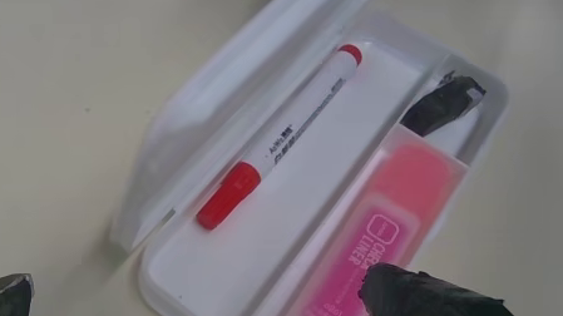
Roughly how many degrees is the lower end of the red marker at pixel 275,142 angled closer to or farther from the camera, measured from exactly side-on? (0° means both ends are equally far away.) 45 degrees closer to the camera.
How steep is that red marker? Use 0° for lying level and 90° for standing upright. 3 degrees.
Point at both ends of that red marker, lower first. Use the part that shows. 202,226 and 357,47
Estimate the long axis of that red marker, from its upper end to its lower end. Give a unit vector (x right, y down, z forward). x=-0.47, y=0.58, z=-0.66
